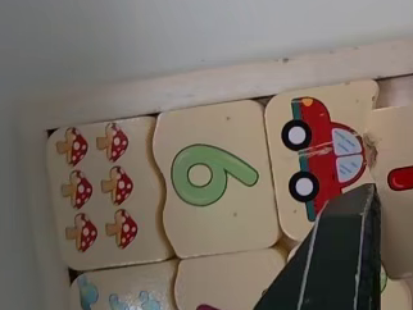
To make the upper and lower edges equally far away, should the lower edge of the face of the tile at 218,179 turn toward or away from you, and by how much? Turn it toward me by 3 degrees.
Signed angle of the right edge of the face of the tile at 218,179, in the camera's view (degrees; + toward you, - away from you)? 24
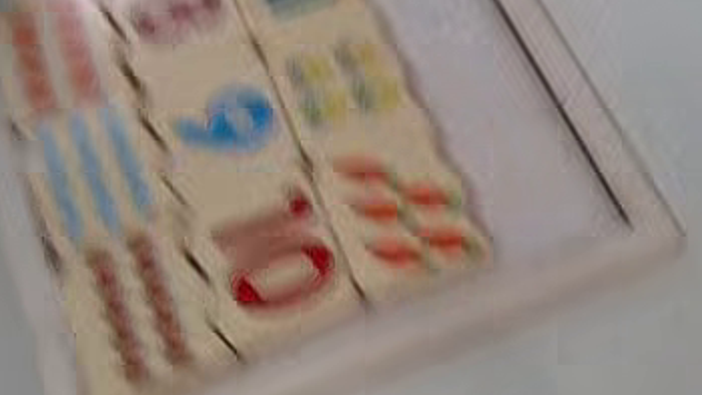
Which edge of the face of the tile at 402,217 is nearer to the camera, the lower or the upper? The lower edge.
